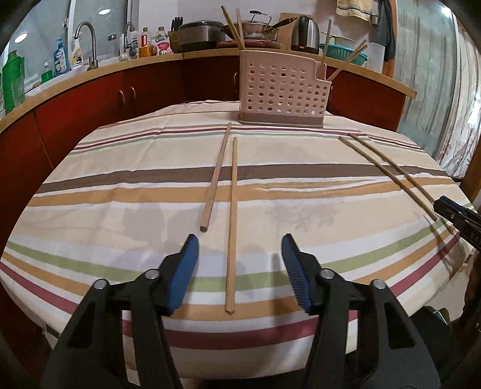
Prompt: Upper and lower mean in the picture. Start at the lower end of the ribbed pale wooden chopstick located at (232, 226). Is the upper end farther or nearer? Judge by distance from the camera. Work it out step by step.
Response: Ends: upper (236, 136); lower (230, 314)
Axis, lower to upper (right, down, forward): x=0.00, y=-0.67, z=0.74
Result: Farther.

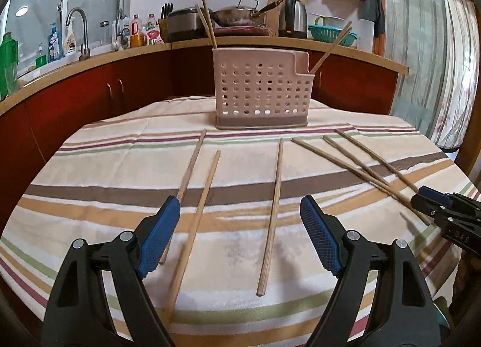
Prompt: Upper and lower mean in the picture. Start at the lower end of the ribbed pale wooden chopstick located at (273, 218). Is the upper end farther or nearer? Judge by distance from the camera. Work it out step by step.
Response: Ends: upper (281, 138); lower (260, 296)
Axis, lower to upper (right, down, forward): x=0.22, y=-0.64, z=0.73
Result: Farther.

